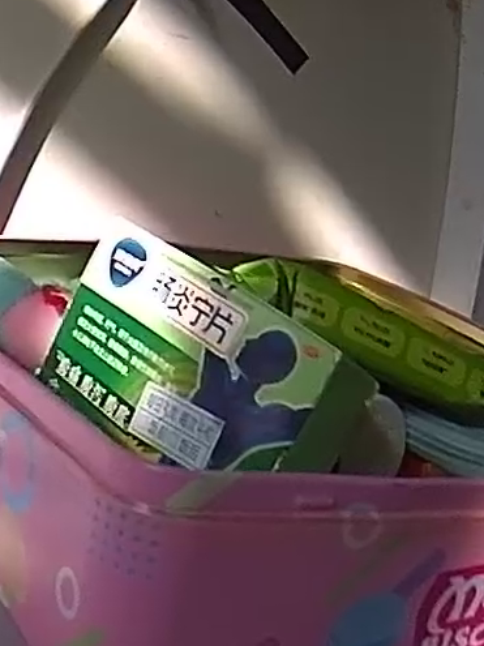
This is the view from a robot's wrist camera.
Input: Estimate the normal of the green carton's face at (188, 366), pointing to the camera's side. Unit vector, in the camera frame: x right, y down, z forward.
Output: [-0.58, -0.30, -0.76]
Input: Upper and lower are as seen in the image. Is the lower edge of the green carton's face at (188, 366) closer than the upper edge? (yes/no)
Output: yes
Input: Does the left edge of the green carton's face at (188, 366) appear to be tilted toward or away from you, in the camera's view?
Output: away
